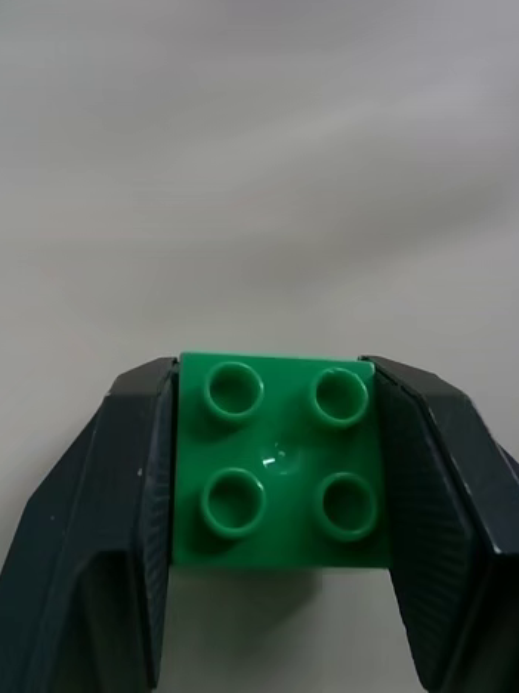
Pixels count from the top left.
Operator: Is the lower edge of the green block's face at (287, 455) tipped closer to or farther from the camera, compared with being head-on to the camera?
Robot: Closer to the camera.
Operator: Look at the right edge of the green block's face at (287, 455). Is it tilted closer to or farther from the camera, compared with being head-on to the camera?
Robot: Farther from the camera.
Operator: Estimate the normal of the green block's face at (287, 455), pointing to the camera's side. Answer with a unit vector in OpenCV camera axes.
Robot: x=0.12, y=-0.32, z=-0.94
